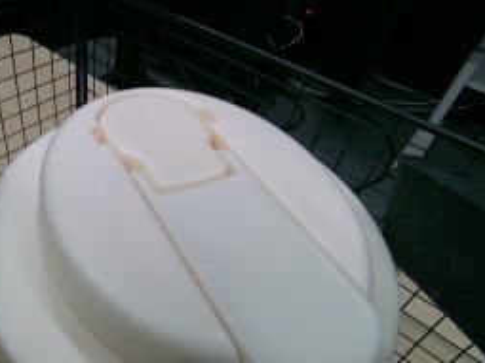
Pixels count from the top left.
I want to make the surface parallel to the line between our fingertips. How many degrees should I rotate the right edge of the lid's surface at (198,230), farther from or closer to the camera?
turn it closer to the camera by 5°
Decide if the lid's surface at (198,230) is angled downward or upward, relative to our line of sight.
up
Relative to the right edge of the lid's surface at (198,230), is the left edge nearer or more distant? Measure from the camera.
nearer
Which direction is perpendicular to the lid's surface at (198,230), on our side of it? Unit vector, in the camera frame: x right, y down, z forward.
(0.24, -0.69, -0.68)
